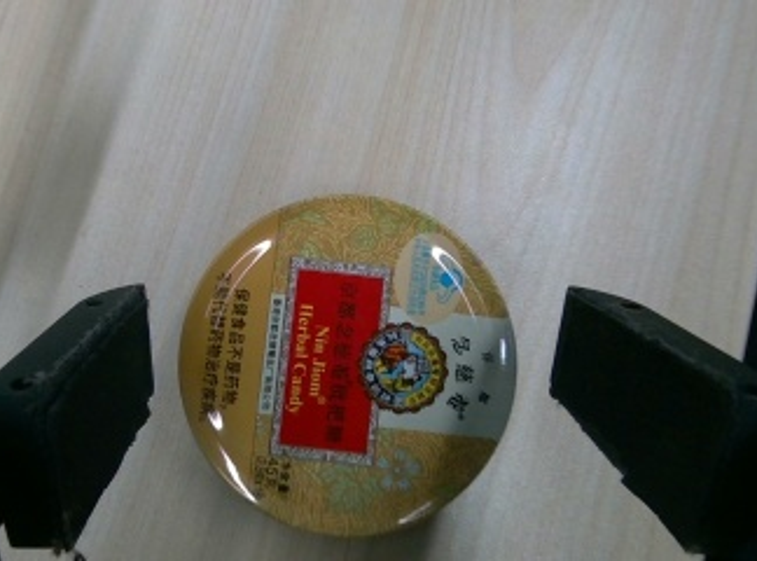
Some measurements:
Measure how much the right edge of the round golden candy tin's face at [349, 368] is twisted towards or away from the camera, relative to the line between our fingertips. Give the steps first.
Normal (right, down, forward): x=0.13, y=-0.09, z=-0.99
Line between the fingertips: x=0.99, y=0.00, z=0.14
Result: 0°

